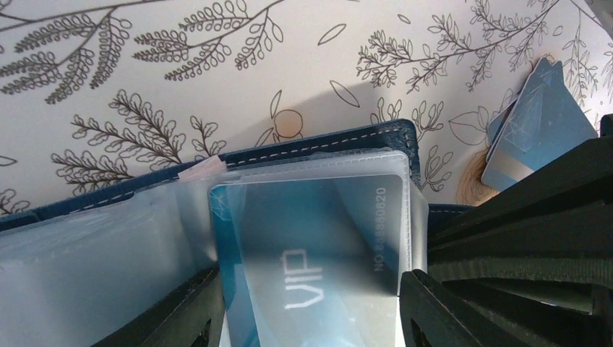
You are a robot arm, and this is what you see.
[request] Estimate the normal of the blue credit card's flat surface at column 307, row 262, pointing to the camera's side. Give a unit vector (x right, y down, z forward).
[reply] [0.09, 0.26, -0.96]
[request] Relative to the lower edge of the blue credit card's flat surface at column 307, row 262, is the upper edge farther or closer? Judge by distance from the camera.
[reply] closer
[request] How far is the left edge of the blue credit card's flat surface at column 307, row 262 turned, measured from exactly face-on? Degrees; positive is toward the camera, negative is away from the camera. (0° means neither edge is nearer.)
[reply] 7
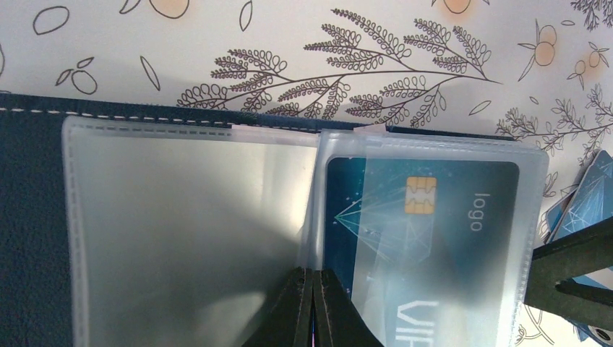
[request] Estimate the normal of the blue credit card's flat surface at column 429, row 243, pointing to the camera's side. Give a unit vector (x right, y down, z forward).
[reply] [-0.06, 0.18, -0.98]
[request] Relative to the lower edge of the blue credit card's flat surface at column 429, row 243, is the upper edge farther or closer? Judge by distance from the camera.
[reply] closer
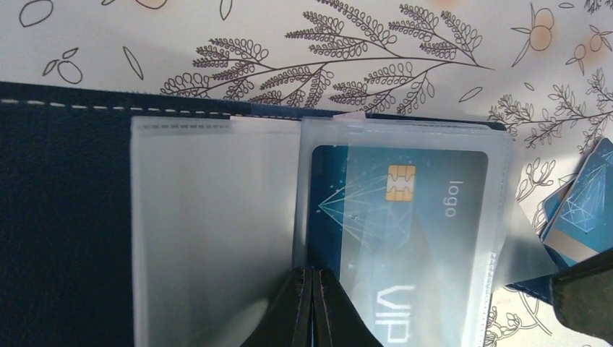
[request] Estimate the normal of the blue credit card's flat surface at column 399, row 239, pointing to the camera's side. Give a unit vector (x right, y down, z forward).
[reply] [0.11, 0.16, -0.98]
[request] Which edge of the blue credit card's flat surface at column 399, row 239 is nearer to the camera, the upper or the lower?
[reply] upper
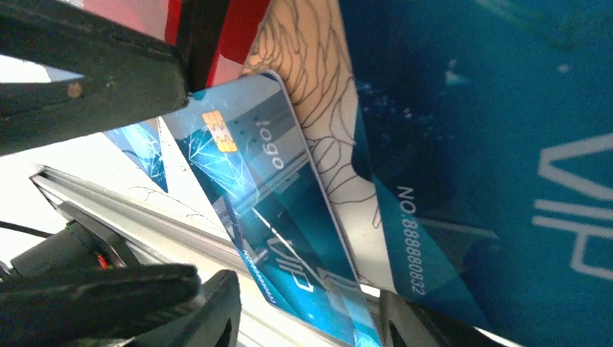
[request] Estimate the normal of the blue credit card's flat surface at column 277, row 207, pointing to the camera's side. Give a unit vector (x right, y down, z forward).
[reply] [-0.59, 0.52, -0.62]
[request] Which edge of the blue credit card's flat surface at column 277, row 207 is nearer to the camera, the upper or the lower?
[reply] upper
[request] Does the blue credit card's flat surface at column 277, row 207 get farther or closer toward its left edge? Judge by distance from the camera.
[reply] farther
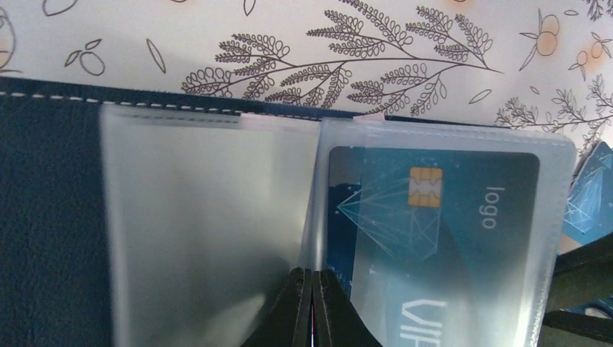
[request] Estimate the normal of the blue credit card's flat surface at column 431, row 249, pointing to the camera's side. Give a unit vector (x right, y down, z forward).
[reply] [-0.19, 0.16, -0.97]
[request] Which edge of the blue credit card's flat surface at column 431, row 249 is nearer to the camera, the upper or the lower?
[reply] upper
